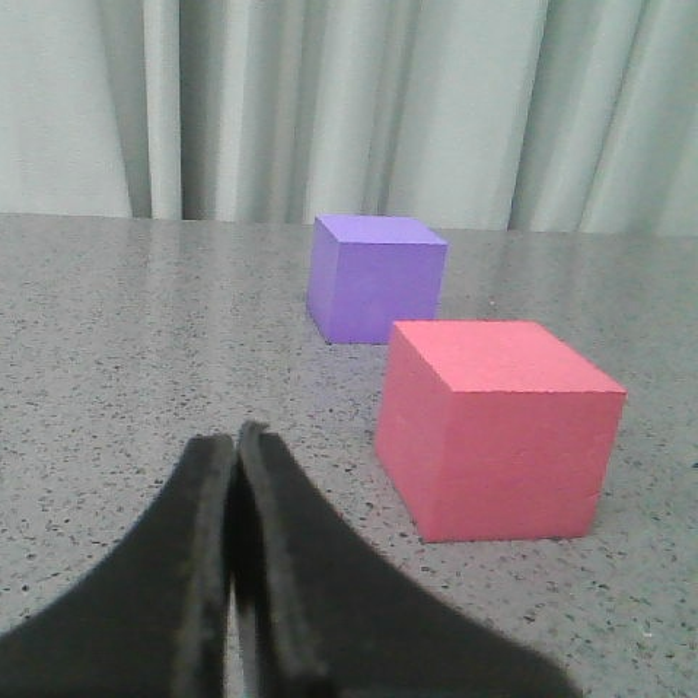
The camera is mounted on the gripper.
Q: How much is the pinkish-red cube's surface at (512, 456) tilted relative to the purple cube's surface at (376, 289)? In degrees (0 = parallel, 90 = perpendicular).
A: 1 degree
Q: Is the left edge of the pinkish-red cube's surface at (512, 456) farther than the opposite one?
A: No
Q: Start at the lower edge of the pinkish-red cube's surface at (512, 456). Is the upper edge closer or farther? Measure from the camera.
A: Closer
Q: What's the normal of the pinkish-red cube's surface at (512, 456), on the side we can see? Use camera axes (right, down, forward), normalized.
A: (0.23, 0.42, -0.88)
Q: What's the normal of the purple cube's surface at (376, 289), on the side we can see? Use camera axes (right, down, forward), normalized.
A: (0.22, 0.44, -0.87)
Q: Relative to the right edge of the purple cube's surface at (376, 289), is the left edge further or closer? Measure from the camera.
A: Closer
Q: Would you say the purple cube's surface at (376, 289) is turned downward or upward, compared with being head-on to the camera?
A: Down
